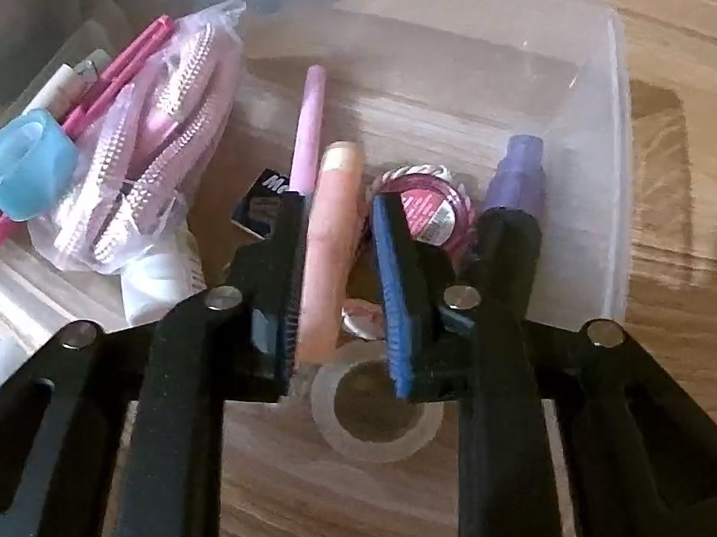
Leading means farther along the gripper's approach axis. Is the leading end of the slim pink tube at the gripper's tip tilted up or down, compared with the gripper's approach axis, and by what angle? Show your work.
Ends: upper <344, 141>; lower <314, 367>
Axis, lower to upper (right, down, forward): [0.07, -0.84, 0.53]
Fingers: [-0.05, -0.59, 0.81]
Result: 22 deg up

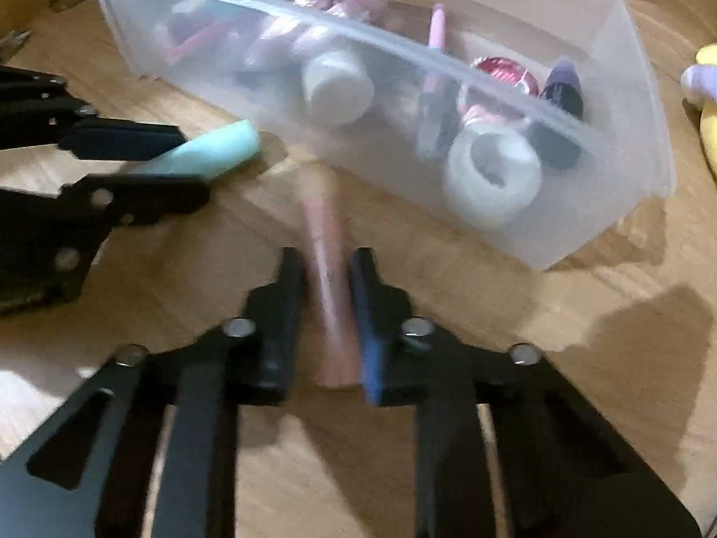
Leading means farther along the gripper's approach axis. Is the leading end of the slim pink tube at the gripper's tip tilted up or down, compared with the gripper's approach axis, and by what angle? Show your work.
Ends: upper <312, 164>; lower <345, 387>
Axis, lower to upper (right, down, forward): [-0.18, -0.93, 0.34]
Fingers: [-0.10, -0.50, 0.86]
Result: 39 deg up

